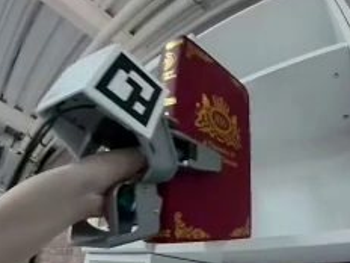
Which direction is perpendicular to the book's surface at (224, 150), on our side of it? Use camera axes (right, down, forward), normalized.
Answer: [0.63, -0.29, -0.72]
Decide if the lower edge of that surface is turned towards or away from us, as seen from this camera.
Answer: towards us
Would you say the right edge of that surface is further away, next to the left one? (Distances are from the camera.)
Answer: yes
